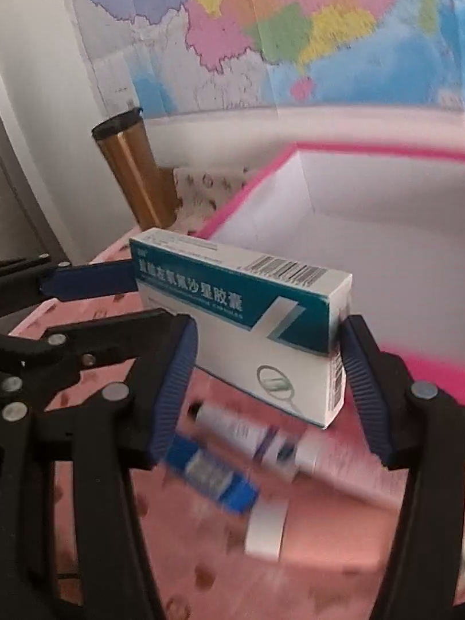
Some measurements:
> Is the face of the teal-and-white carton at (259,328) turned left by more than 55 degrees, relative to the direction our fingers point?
no
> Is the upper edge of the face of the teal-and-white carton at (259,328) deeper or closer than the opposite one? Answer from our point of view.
closer
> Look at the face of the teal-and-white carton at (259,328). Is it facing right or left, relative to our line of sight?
left
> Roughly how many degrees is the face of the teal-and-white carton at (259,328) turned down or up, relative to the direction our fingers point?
down by 6 degrees
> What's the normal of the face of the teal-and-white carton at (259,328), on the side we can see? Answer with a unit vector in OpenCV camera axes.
(-0.64, 0.43, -0.63)
